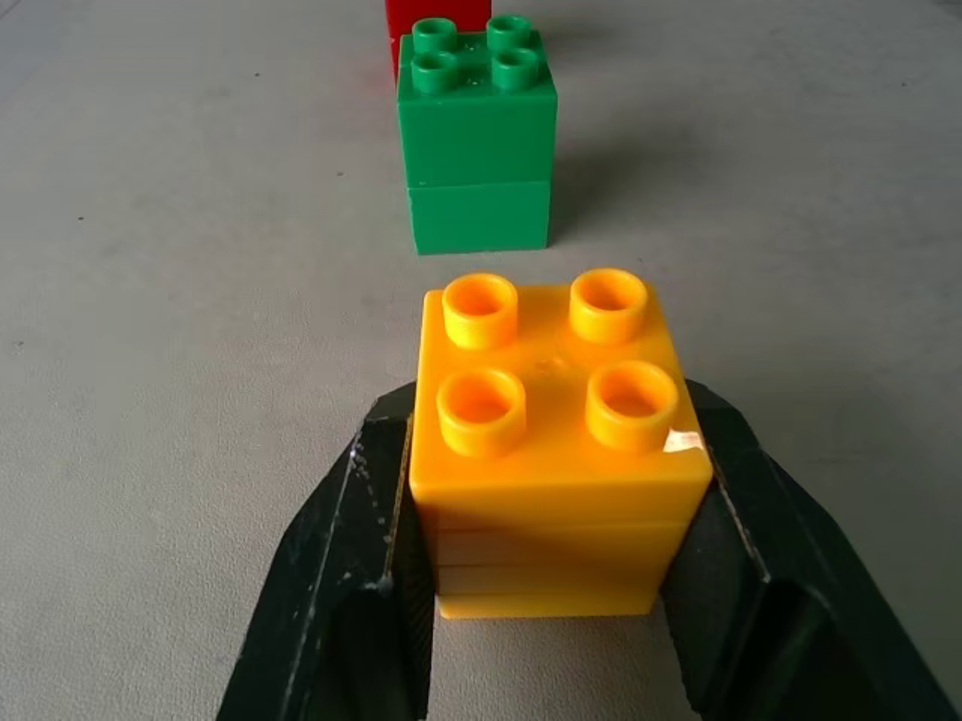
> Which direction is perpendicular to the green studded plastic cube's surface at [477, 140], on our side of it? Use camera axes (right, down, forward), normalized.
x=0.04, y=0.73, z=-0.68
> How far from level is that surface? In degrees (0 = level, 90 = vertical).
85°.
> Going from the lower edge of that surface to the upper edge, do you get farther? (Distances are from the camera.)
No.
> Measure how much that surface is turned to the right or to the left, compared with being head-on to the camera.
2° right.
